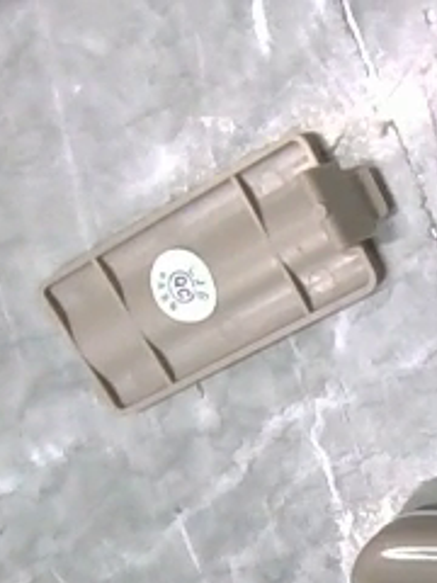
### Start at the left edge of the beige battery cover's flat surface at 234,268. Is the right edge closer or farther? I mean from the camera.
closer

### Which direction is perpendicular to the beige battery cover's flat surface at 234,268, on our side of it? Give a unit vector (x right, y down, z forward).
[-0.52, 0.19, -0.83]

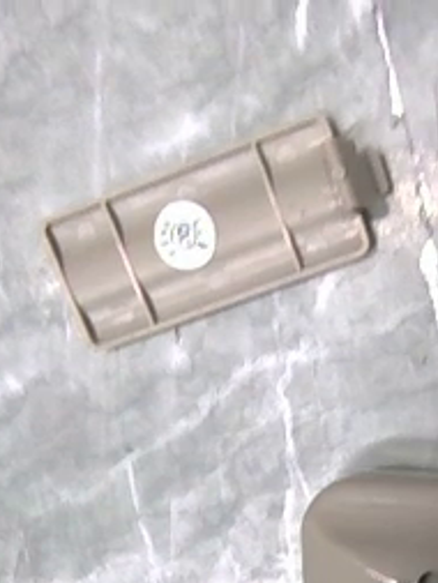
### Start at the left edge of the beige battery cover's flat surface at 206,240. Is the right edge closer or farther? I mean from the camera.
closer

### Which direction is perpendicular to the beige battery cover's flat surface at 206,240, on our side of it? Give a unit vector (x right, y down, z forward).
[-0.38, 0.00, -0.92]

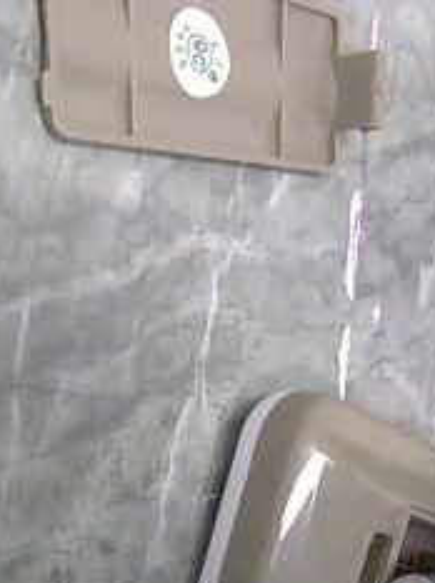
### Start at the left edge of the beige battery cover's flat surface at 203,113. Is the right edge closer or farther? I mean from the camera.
farther

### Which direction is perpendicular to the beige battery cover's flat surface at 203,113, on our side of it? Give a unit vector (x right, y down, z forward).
[0.68, 0.02, -0.73]

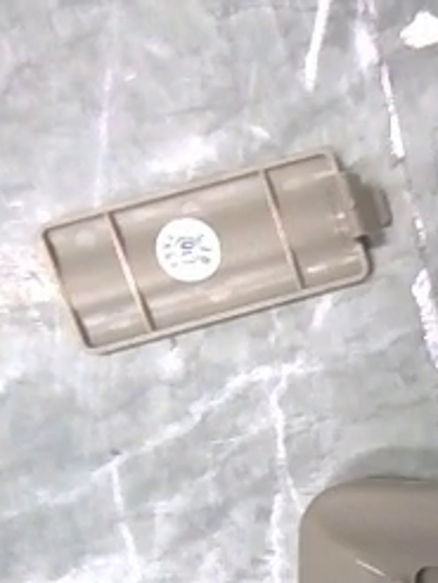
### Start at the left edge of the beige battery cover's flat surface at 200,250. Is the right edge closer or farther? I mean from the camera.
closer

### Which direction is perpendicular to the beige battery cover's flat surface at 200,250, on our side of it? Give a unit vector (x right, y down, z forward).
[-0.27, -0.04, -0.96]

